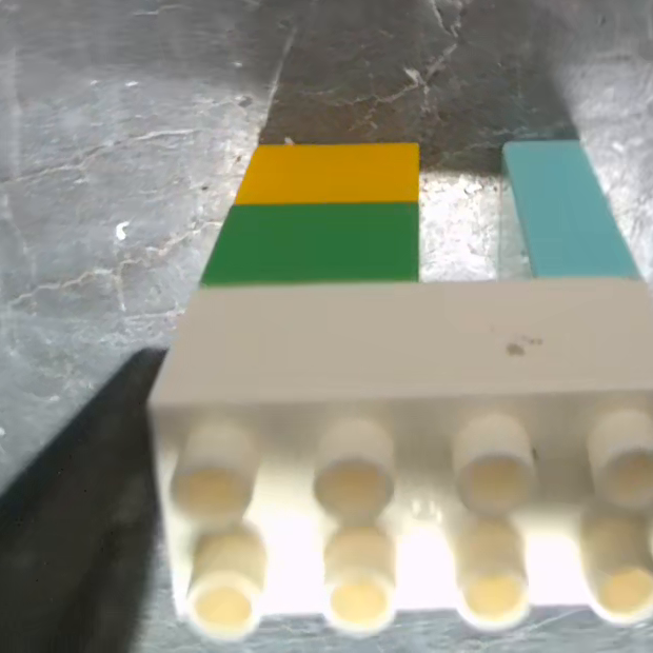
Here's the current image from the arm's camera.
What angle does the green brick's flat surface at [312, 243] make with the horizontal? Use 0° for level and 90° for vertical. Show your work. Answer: Normal (right, down, forward): x=-0.01, y=-0.73, z=-0.68
Up: x=-0.10, y=0.64, z=-0.76
Result: 87°
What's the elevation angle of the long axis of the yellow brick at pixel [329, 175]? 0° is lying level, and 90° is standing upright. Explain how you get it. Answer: Ends: right [419, 172]; left [235, 179]
Axis, left to right (right, down, forward): x=1.00, y=-0.03, z=0.01
Up: x=-0.10, y=0.64, z=-0.76
Result: 7°
